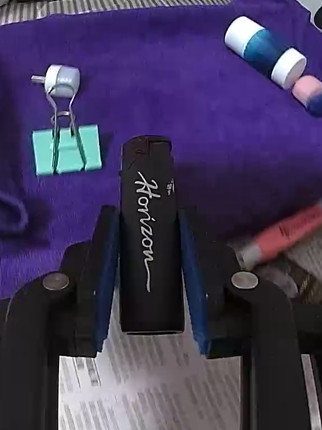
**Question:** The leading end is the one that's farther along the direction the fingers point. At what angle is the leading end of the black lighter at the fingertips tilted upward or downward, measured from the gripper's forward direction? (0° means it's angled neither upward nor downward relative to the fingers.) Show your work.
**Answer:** Ends: upper (147, 136); lower (152, 334)
Axis, lower to upper (right, down, forward): (-0.04, -0.91, 0.41)
Fingers: (-0.05, -0.50, 0.87)
Result: 36 degrees up

